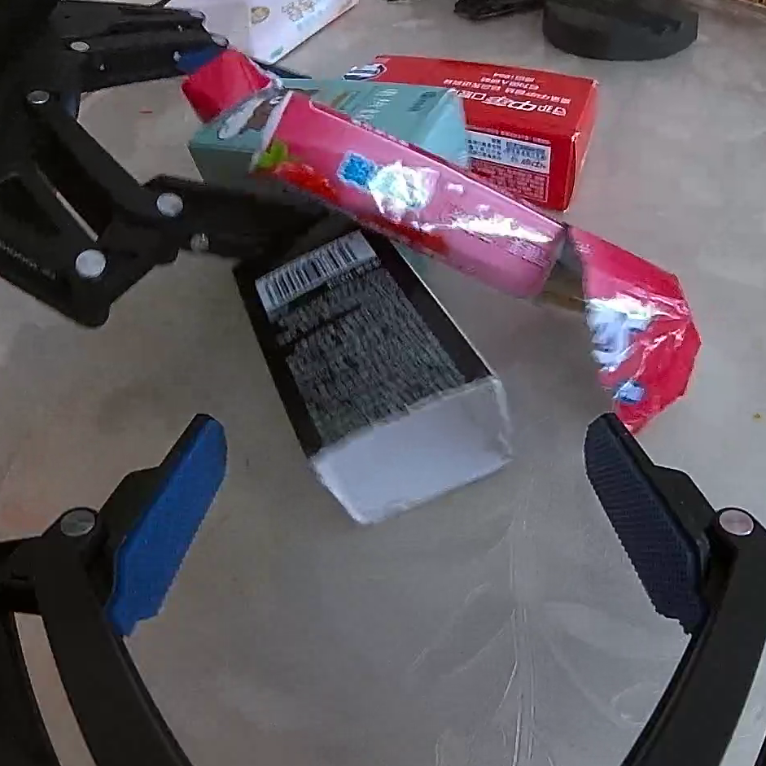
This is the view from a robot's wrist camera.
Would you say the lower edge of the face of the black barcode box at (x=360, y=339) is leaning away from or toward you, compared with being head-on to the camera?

toward

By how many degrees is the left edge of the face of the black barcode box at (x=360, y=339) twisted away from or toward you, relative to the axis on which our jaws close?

9° away

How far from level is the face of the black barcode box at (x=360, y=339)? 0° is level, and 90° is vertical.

1°

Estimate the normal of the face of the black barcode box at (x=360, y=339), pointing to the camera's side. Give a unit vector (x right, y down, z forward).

x=-0.19, y=-0.46, z=-0.87

